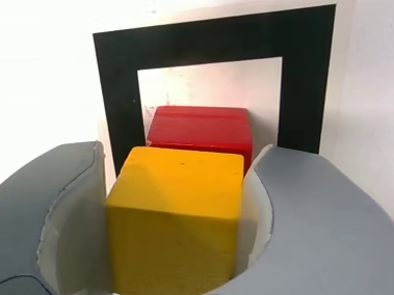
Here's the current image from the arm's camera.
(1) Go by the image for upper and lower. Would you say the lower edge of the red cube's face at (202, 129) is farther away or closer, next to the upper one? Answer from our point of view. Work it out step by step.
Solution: Normal (right, down, forward): (0.06, -0.89, -0.45)
Result: Closer.
